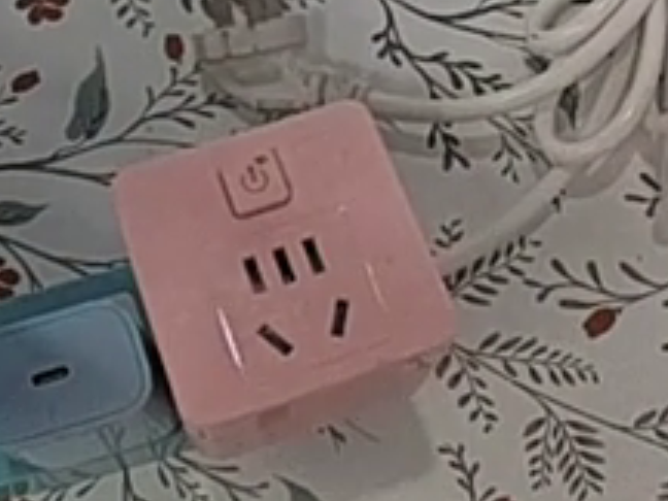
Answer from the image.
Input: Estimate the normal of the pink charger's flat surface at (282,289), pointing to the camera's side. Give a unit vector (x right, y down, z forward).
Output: x=0.04, y=-0.30, z=-0.95
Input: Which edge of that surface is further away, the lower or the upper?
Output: upper
